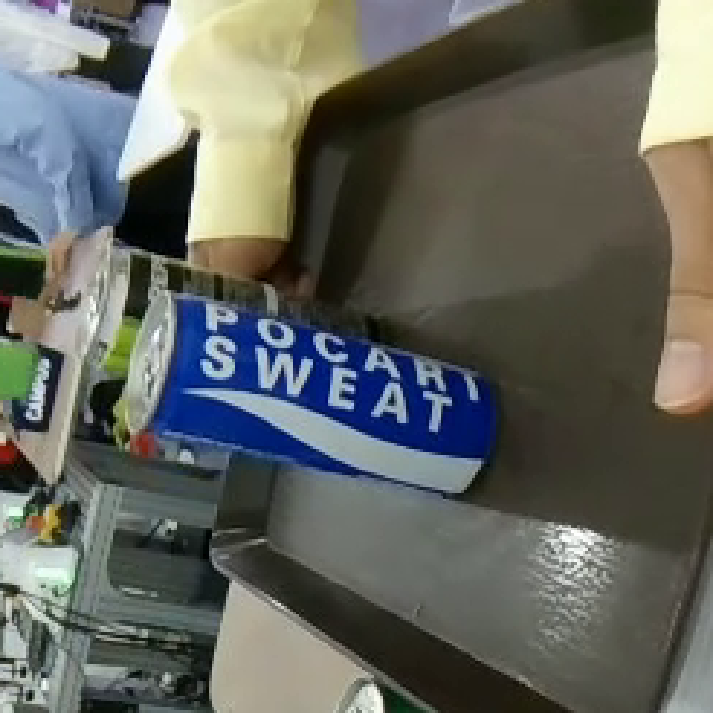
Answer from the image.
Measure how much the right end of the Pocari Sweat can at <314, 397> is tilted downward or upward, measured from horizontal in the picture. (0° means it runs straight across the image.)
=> 14° down
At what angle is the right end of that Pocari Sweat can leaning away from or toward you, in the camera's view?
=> 17° away
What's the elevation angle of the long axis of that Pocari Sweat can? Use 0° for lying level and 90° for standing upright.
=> 83°
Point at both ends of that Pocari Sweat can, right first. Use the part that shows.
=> <494, 445> and <133, 355>
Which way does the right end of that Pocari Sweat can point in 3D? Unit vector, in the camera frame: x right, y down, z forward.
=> (0.91, 0.25, 0.32)
